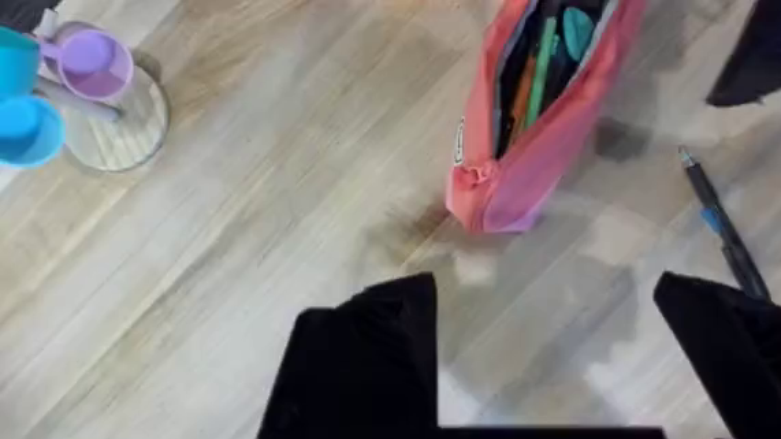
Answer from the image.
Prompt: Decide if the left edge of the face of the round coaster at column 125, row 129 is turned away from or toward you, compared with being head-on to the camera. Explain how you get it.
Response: Normal (right, down, forward): (-0.15, -0.06, -0.99)
Result: away

